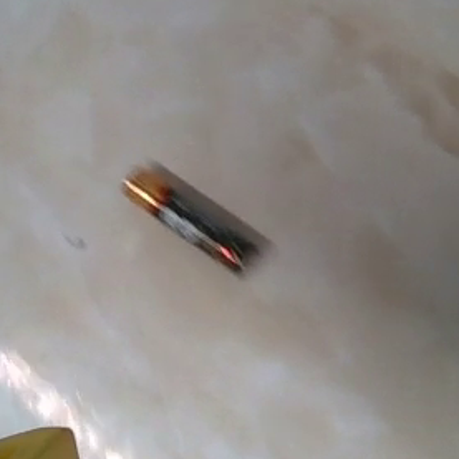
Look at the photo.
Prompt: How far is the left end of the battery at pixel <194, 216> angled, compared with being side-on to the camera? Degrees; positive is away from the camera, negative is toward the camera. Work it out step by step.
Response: Ends: left <130, 170>; right <256, 260>
Axis, right to left (right, down, forward): x=-0.79, y=-0.57, z=0.22
Result: 16

